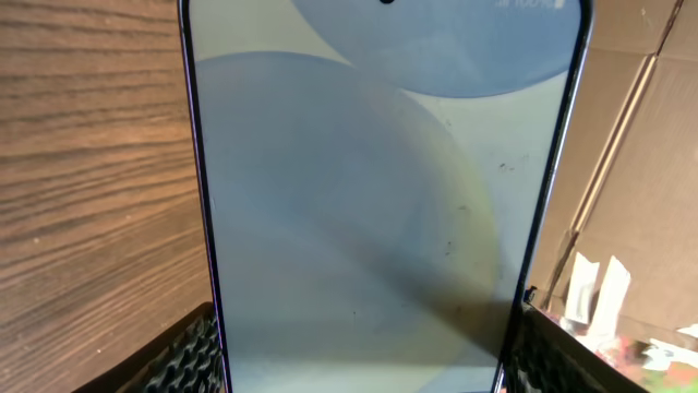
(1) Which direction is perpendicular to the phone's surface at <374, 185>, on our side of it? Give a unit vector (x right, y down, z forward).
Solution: [-0.04, 0.34, -0.94]
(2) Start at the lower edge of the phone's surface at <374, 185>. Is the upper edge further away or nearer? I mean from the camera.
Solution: Nearer.
